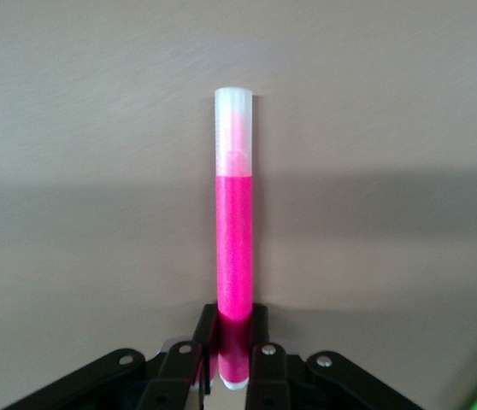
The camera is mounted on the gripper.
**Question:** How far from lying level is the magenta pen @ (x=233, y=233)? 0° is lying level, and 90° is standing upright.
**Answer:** 5°

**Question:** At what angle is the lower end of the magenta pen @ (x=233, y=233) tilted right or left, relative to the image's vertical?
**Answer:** 0°

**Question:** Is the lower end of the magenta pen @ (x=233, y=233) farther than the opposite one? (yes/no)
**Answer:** yes

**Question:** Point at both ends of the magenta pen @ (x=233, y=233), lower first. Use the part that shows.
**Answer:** (x=235, y=389) and (x=232, y=87)

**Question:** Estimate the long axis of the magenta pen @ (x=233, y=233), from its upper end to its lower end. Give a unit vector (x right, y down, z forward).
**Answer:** x=0.01, y=0.99, z=0.12

